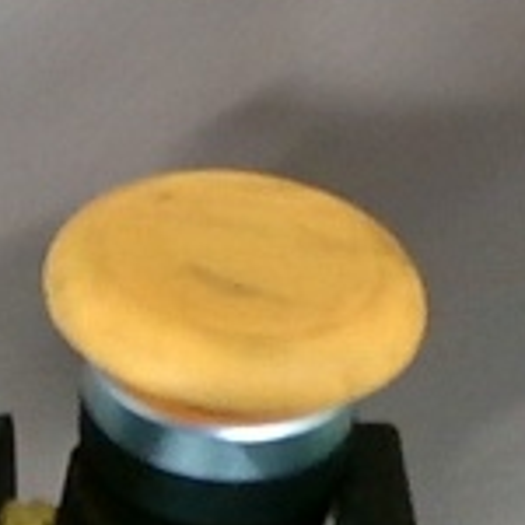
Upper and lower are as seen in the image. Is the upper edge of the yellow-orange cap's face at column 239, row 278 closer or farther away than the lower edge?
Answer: Farther away.
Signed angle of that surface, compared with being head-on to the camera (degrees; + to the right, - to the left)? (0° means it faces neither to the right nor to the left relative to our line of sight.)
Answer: 6
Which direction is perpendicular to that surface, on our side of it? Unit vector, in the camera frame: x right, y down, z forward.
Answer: x=0.08, y=-0.74, z=-0.67
